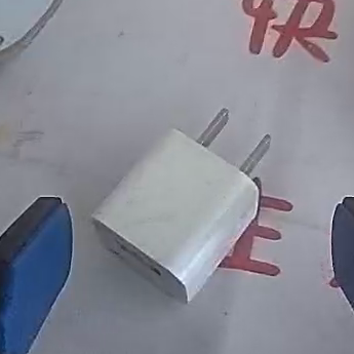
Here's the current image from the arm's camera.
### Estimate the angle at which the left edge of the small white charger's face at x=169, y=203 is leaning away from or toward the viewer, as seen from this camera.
5° away.

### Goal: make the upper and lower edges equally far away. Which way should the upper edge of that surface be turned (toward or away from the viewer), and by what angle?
Turn it 16° toward the viewer.

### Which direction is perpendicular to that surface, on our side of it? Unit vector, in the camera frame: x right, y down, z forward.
x=-0.07, y=-0.31, z=-0.95

